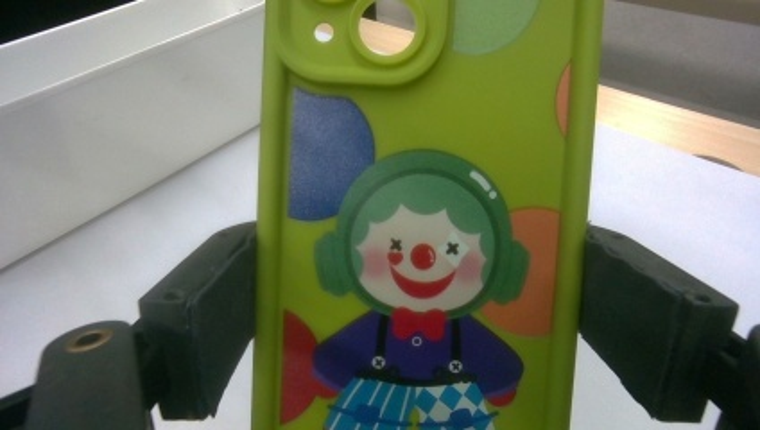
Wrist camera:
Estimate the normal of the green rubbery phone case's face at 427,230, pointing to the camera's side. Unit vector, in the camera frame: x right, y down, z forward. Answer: x=-0.03, y=0.05, z=-1.00
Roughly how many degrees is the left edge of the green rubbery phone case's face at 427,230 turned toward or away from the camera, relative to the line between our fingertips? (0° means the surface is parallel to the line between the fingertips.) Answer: 2° away
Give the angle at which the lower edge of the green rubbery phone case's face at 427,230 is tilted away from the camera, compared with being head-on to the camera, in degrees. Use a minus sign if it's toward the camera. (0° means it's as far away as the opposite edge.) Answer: 5
